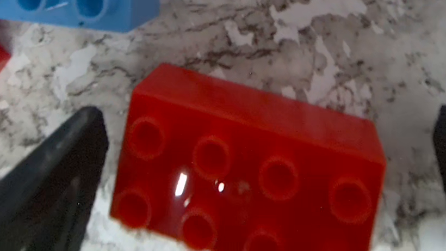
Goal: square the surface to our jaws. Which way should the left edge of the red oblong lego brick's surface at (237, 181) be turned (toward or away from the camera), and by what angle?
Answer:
Turn it toward the camera by 6 degrees.
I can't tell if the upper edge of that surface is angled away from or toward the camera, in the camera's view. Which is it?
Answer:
Toward.
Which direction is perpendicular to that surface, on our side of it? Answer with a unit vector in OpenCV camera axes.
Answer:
[-0.21, 0.40, -0.89]
